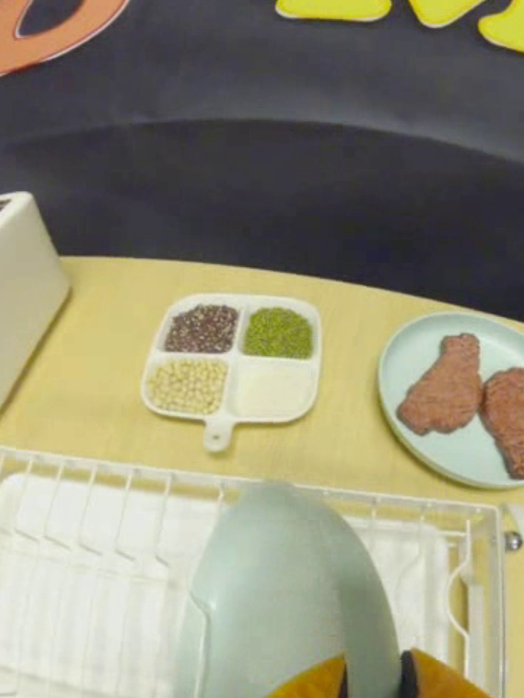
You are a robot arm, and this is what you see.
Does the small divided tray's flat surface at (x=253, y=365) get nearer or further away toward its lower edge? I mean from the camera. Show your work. Normal (right, down, forward): x=0.01, y=-0.67, z=-0.74
Result: Nearer
